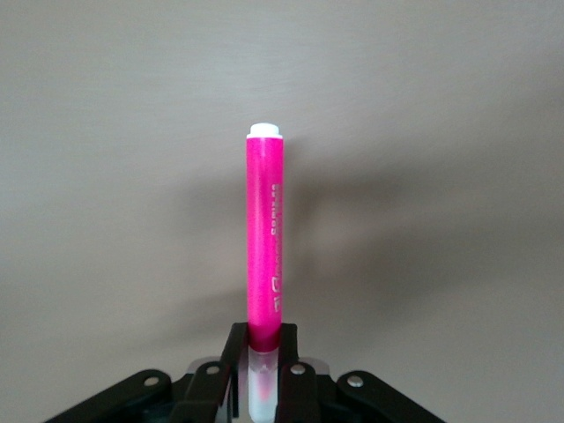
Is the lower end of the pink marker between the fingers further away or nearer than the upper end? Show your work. Ends: lower [262, 352]; upper [267, 123]
Axis, upper to lower (right, down, forward): (-0.03, 0.99, 0.15)
Result: Further away.
